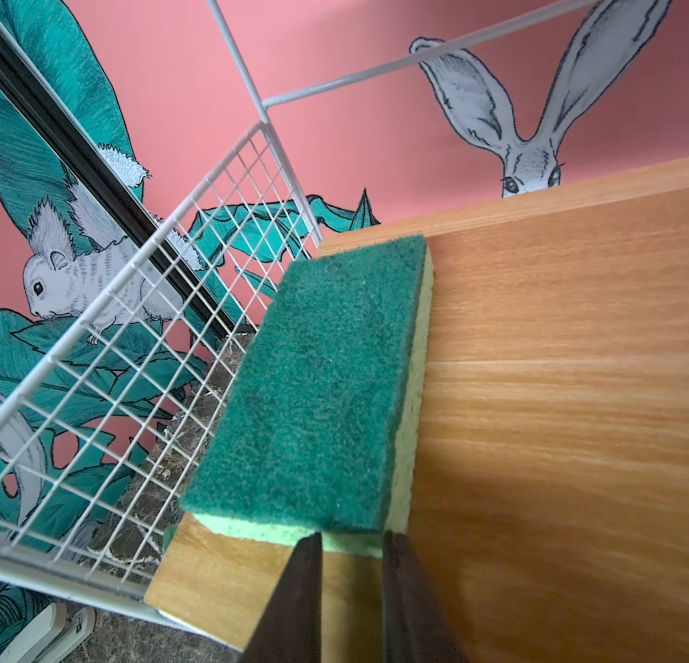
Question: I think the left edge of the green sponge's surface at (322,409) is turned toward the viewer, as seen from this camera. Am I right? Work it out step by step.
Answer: Normal (right, down, forward): [-0.37, -0.66, -0.66]
Result: No.

